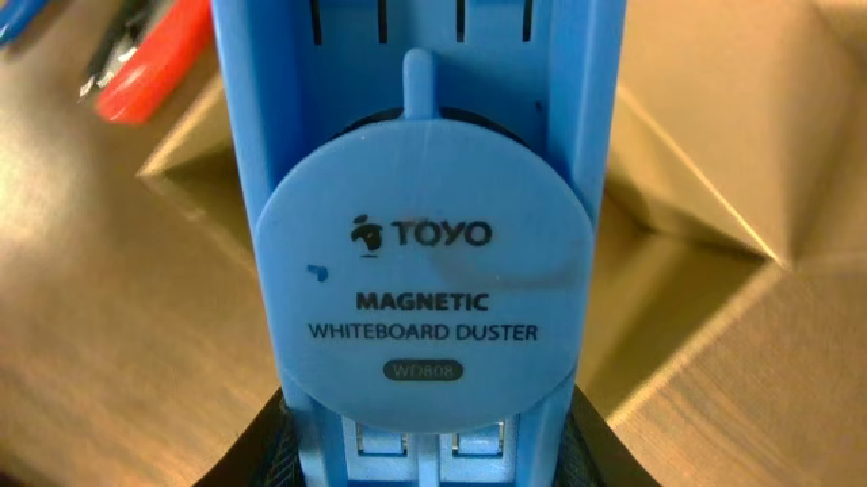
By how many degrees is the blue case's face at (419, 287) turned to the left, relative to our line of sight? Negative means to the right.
3
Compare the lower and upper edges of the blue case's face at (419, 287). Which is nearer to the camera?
Upper.
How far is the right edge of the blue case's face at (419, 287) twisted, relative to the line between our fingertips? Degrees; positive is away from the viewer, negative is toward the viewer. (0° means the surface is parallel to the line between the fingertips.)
-1
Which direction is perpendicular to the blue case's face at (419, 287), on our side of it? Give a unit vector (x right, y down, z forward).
[-0.02, 0.32, -0.95]
